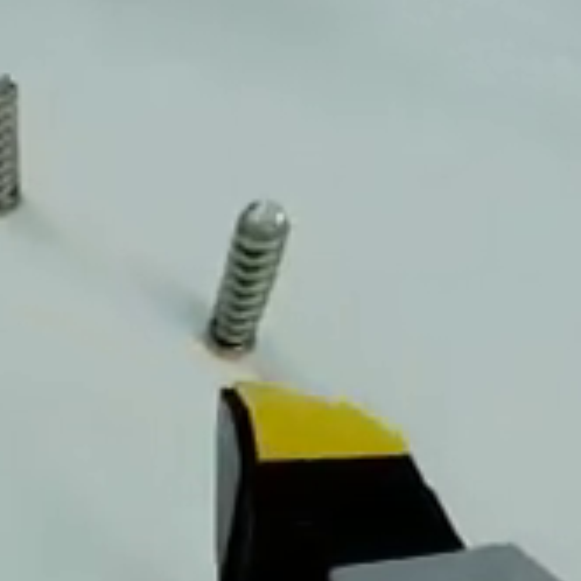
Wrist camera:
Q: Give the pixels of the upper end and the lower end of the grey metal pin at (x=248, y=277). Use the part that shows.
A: (x=271, y=202) and (x=223, y=352)
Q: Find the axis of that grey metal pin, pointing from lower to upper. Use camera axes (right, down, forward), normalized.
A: (0.24, -0.66, -0.71)
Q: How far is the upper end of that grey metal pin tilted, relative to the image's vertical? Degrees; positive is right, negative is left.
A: 18
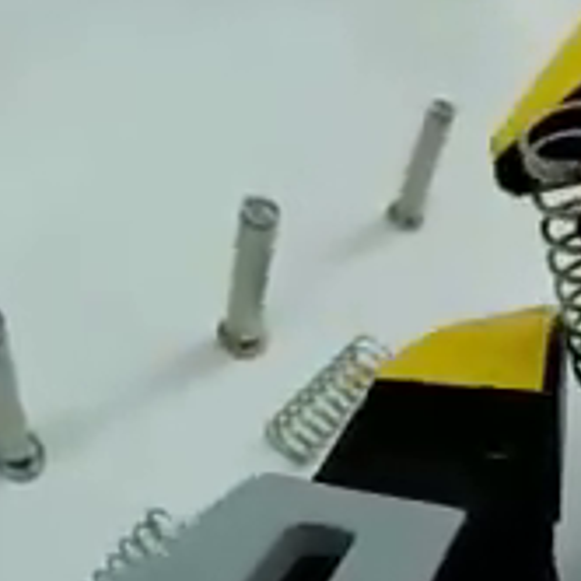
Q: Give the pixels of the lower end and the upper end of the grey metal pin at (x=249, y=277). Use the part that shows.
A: (x=239, y=356) and (x=262, y=197)
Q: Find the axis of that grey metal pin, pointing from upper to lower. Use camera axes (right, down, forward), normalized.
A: (-0.16, 0.69, 0.71)
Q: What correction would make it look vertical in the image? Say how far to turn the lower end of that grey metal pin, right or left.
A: turn it right by 8 deg
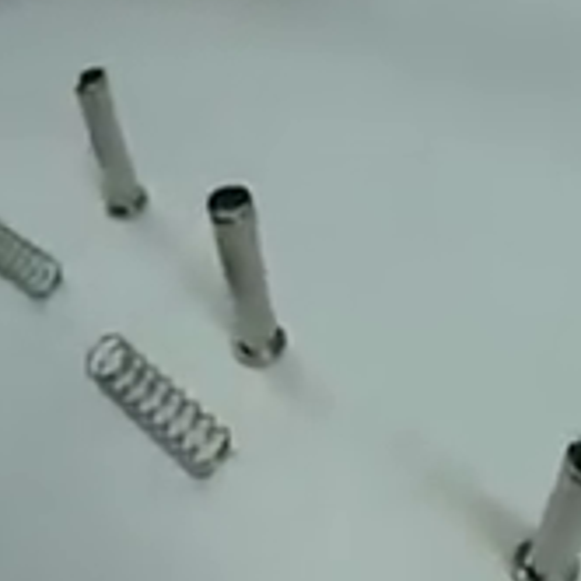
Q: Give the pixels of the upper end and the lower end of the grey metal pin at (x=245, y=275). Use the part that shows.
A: (x=227, y=186) and (x=265, y=365)
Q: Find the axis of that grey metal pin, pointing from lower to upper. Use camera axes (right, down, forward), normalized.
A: (-0.11, -0.68, -0.73)
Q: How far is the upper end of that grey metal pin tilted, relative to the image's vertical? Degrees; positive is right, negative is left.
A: -12
